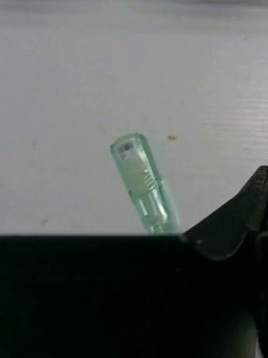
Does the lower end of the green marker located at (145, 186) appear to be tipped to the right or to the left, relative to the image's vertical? right
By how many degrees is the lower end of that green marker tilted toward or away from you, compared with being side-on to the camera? toward by 3 deg
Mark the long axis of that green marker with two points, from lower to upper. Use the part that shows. (166, 237) and (123, 135)
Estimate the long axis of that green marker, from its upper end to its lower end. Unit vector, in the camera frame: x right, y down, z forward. (0.37, 0.92, -0.08)
